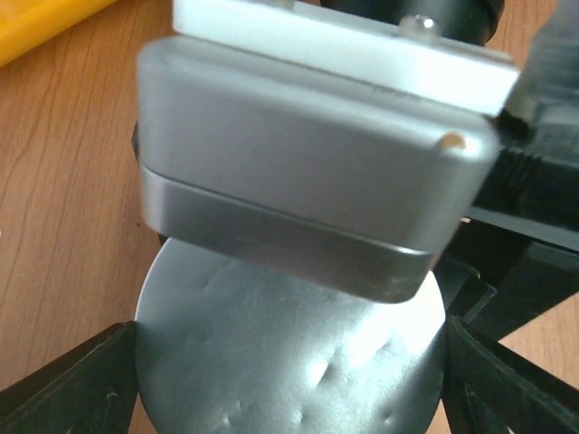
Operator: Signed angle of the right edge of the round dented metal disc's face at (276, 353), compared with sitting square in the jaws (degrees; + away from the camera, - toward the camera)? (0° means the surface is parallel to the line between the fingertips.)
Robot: -3
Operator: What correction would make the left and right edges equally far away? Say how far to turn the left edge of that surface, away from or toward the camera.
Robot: turn it 5° toward the camera
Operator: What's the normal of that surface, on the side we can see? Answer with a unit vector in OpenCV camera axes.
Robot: (-0.04, -0.26, -0.96)
